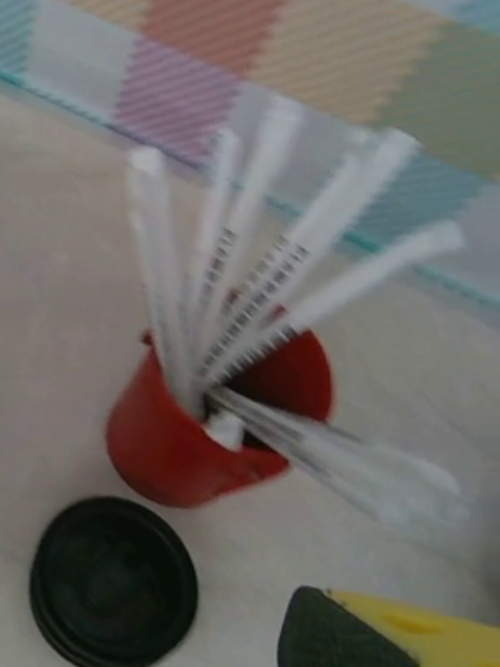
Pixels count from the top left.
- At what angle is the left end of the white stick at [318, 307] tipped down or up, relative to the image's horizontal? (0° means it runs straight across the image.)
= Down by 32 deg
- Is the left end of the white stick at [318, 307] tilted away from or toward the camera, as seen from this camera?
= Away from the camera
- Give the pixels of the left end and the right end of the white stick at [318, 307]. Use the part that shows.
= [203, 380] and [453, 221]
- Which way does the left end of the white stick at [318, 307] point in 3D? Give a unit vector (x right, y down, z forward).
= x=-0.77, y=0.55, z=0.33
